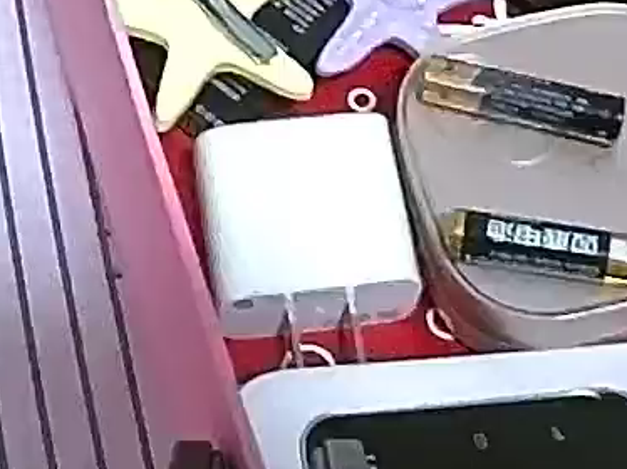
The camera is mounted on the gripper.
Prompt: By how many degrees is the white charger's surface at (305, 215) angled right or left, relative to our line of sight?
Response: left by 1°

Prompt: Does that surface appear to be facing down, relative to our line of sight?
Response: nope

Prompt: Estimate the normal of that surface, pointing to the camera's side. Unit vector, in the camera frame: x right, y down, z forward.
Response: (-0.01, -0.43, -0.90)

